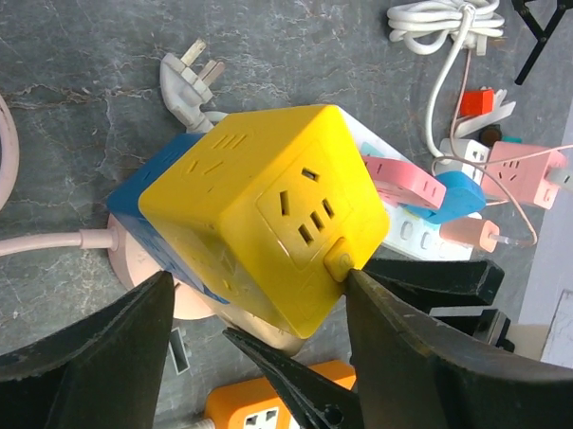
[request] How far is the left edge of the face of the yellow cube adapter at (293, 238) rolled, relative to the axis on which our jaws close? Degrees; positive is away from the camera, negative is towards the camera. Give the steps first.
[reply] Normal (right, down, forward): [0.63, 0.08, -0.77]
Line between the fingertips: [1.00, -0.01, 0.06]
Result: -35
